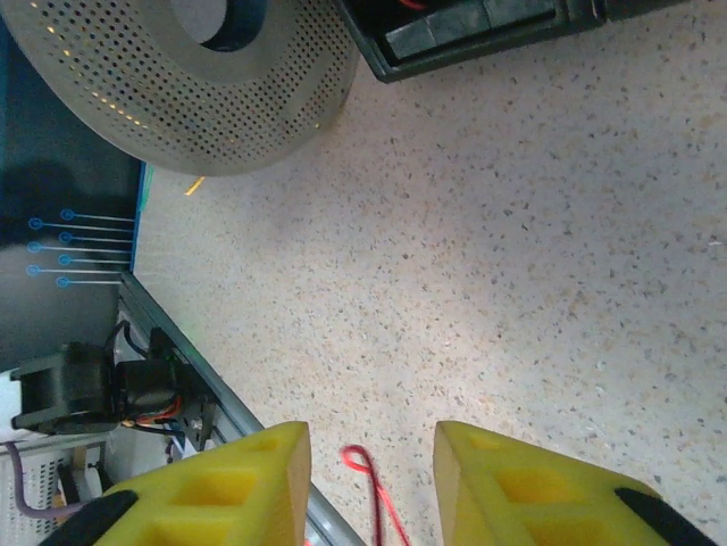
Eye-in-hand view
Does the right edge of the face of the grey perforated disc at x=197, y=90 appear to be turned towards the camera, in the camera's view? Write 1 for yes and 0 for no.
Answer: 0
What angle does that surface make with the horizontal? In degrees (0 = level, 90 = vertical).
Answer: 90°.
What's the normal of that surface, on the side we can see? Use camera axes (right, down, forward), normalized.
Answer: (0.60, 0.42, -0.69)
